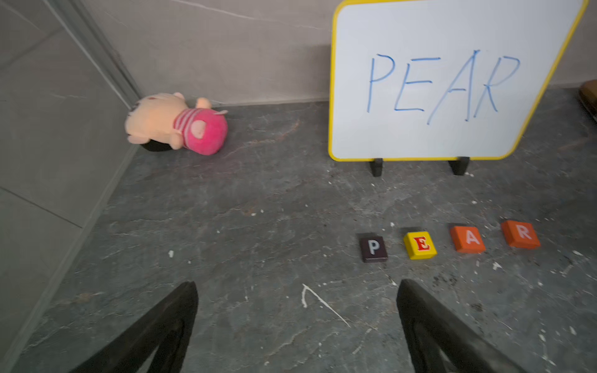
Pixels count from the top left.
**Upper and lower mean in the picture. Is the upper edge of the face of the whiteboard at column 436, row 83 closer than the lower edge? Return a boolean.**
True

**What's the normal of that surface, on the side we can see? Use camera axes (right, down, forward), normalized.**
(-0.06, 0.55, -0.84)

